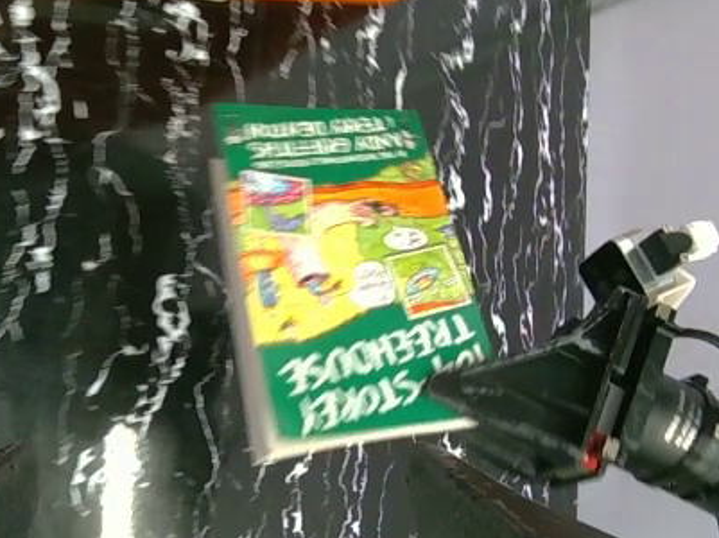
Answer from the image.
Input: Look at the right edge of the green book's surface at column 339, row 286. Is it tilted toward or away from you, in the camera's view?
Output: Away from me
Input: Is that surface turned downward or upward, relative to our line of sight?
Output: Upward
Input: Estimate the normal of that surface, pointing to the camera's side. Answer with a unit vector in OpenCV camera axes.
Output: x=0.35, y=-0.47, z=-0.81
